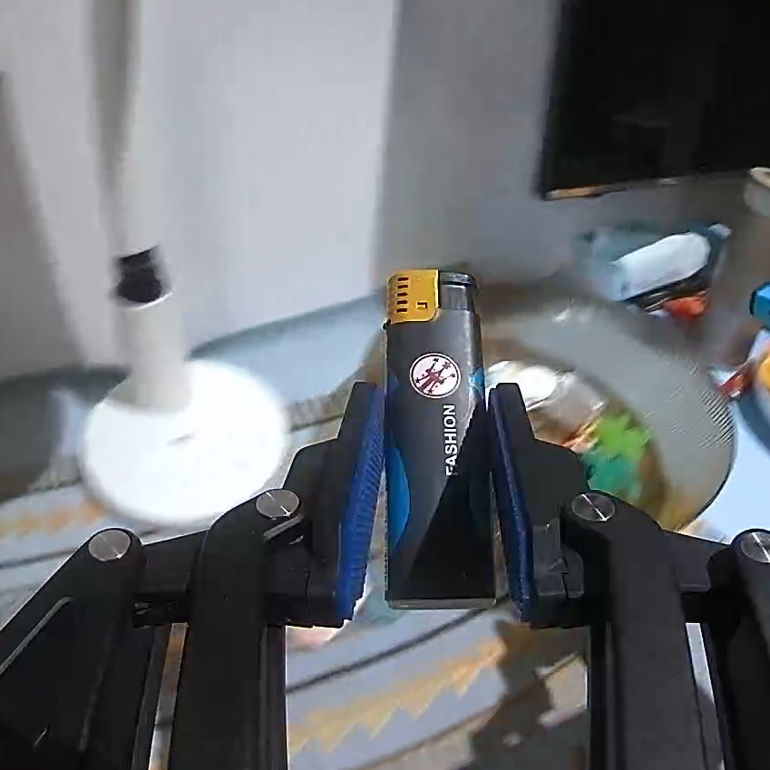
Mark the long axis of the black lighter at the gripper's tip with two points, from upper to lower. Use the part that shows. column 425, row 270 and column 446, row 607
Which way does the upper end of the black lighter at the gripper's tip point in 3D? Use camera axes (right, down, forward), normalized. x=-0.02, y=-0.93, z=0.36
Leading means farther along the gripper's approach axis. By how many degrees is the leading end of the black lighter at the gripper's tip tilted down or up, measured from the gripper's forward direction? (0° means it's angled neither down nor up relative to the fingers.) Up by 40 deg
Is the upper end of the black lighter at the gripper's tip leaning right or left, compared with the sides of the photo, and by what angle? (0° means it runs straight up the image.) Left by 4 deg
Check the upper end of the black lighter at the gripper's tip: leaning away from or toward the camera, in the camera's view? Away
